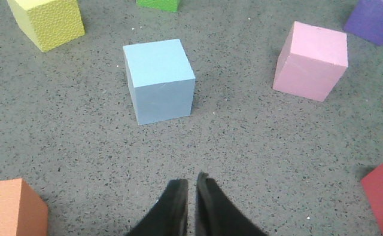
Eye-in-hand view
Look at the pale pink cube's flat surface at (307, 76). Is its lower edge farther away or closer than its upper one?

farther away

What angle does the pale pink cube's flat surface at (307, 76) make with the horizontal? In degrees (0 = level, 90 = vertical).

90°

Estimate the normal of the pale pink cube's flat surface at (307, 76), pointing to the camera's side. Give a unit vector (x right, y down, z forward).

[-0.30, 0.75, -0.59]

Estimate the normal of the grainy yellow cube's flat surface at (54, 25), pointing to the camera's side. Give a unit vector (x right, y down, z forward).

[0.68, 0.62, -0.39]

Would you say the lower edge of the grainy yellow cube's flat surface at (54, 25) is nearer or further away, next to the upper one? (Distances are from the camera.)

further away

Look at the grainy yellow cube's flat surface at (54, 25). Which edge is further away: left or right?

the right edge

